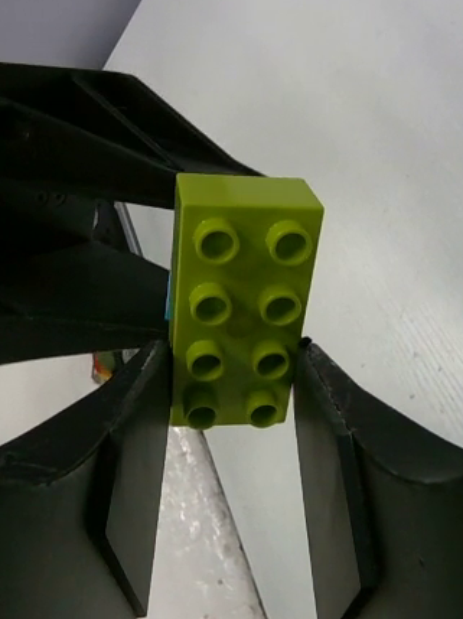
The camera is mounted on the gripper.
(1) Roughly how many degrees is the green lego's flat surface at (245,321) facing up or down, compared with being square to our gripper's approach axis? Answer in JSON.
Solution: {"direction": "up", "degrees": 22}
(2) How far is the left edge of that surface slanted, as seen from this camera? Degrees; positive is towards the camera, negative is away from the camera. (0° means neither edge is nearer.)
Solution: 8
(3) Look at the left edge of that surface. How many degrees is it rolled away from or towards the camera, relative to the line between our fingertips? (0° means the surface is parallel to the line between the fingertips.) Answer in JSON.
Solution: {"direction": "towards", "degrees": 7}
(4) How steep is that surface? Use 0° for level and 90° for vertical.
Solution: 62 degrees
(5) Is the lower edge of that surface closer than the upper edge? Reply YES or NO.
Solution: NO
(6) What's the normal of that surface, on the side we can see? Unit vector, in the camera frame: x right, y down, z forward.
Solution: x=0.10, y=0.50, z=-0.86
